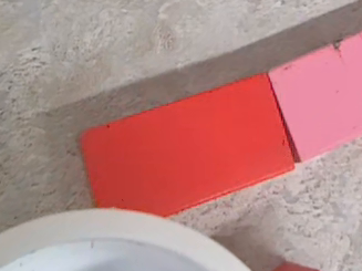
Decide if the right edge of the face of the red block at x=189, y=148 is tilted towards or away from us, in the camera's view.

away

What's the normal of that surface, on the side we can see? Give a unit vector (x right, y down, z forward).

x=0.17, y=-0.05, z=-0.98

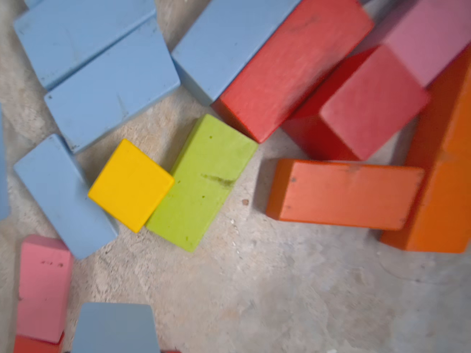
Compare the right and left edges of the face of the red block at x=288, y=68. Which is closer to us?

the left edge

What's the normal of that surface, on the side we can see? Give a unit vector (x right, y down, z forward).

x=0.37, y=0.13, z=-0.92

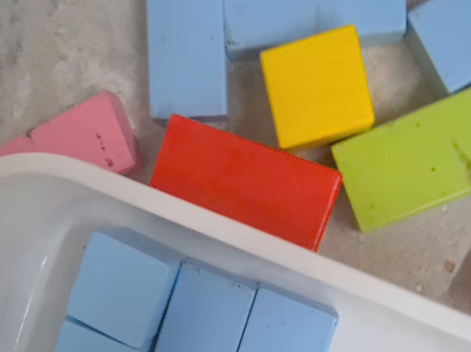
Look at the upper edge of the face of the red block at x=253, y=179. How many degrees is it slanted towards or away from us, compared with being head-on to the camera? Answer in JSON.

{"direction": "away", "degrees": 2}

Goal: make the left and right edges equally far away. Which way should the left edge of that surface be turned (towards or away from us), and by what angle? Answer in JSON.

{"turn": "towards", "degrees": 6}

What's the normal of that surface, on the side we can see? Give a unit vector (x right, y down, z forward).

x=-0.14, y=-0.05, z=-0.99

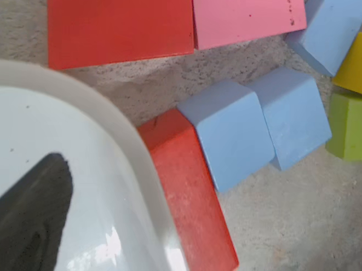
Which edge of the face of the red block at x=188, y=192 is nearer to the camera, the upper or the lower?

the upper edge

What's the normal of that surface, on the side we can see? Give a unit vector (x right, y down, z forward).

x=0.18, y=0.36, z=-0.92

